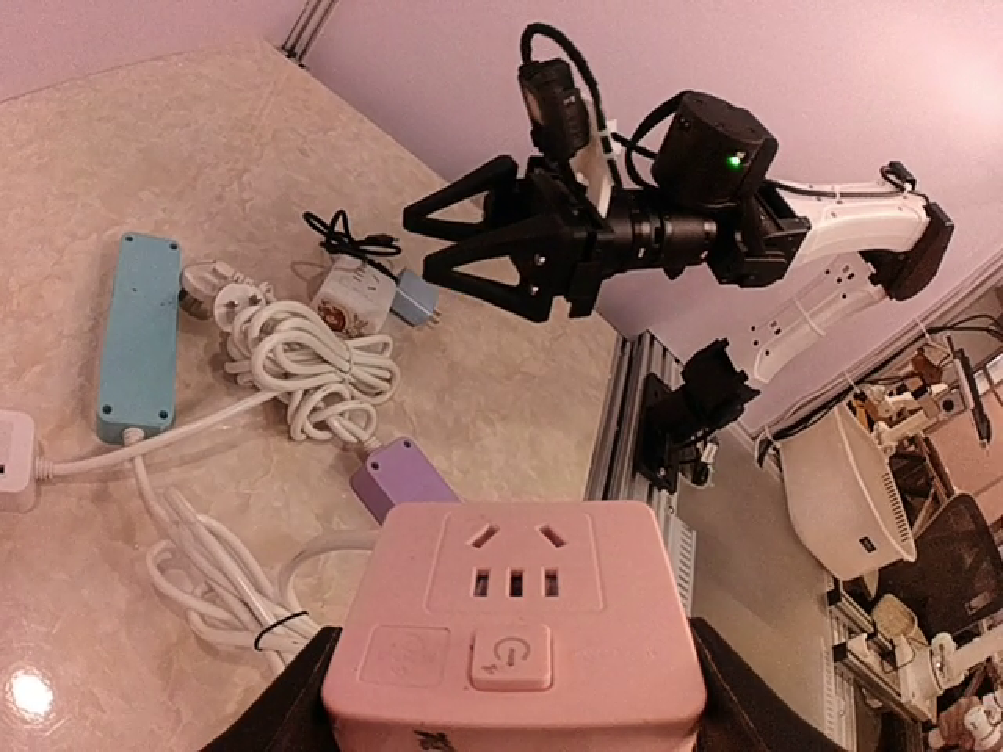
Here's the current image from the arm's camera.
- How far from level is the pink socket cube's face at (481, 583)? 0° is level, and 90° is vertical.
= 43°
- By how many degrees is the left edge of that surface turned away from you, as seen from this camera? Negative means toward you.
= 3
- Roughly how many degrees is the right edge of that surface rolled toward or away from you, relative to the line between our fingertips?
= 0°
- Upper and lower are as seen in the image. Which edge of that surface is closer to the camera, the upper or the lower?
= the lower edge
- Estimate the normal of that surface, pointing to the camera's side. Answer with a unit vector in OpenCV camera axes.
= (-0.02, -0.91, -0.41)
